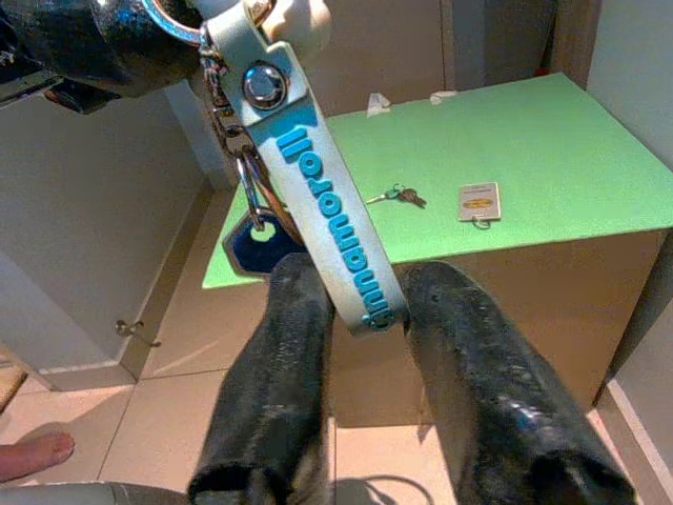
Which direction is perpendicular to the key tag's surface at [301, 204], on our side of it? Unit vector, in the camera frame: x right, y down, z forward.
[0.14, 0.14, -0.98]
